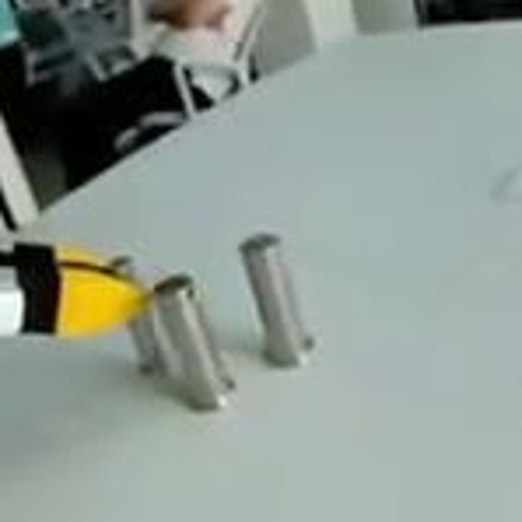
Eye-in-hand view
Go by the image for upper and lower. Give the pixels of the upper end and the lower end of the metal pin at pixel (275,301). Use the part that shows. (257,235) and (294,367)
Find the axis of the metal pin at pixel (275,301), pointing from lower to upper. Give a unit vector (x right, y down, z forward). (-0.25, -0.88, -0.41)
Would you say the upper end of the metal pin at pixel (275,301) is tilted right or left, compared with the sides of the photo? left
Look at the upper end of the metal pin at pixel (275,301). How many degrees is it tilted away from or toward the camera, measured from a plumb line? away by 1°
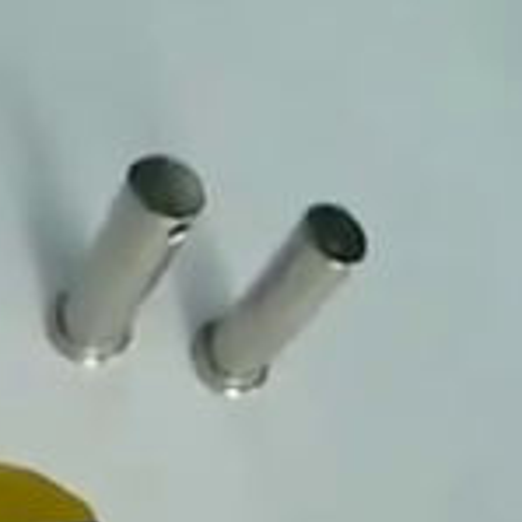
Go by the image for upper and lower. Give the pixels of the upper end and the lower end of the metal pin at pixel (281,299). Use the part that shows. (349,212) and (207,382)
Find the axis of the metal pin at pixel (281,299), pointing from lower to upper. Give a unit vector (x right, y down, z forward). (0.45, -0.58, -0.68)
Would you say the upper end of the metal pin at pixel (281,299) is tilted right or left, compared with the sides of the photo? right
